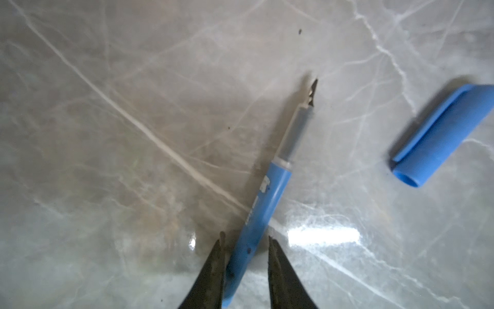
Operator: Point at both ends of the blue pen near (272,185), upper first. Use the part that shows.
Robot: (317,79) and (221,305)
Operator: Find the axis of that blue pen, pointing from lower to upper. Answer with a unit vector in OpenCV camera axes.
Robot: [0.41, -0.91, -0.03]
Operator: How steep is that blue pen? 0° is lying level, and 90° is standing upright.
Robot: 5°.
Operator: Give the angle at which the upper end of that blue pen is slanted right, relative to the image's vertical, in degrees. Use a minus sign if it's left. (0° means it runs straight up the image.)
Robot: 23
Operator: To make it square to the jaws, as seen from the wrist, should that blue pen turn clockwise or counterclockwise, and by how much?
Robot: Turn it 27° counterclockwise.
